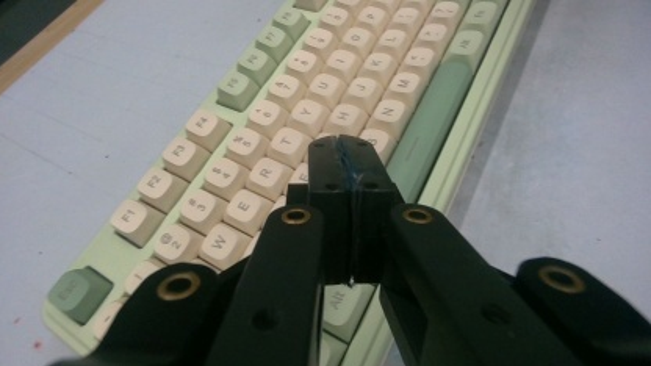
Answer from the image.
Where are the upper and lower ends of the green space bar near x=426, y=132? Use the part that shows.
x=459, y=60 and x=397, y=197
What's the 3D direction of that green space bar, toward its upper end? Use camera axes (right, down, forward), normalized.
(0.45, -0.81, 0.37)
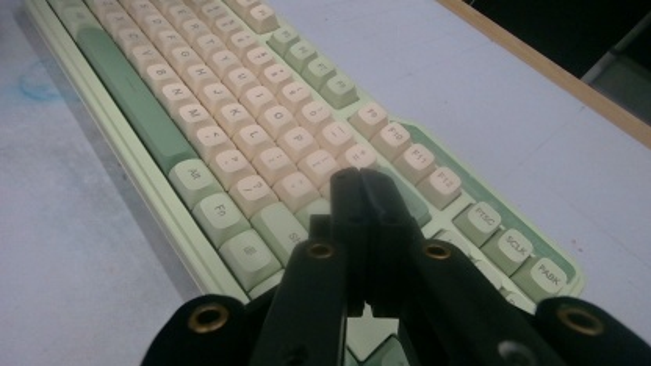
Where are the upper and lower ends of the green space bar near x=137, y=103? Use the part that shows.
x=85, y=28 and x=180, y=166
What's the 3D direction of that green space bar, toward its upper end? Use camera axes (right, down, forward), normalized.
(-0.62, -0.70, 0.36)
